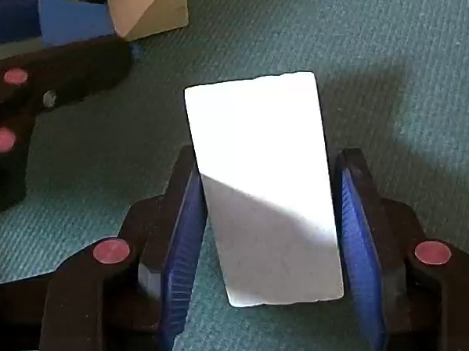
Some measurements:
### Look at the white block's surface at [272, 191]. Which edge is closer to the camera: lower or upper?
The upper edge

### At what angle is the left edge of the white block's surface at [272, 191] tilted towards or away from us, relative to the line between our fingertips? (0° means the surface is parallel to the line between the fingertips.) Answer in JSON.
{"direction": "away", "degrees": 5}

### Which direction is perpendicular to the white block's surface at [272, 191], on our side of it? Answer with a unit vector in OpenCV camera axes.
(-0.15, 0.34, -0.93)

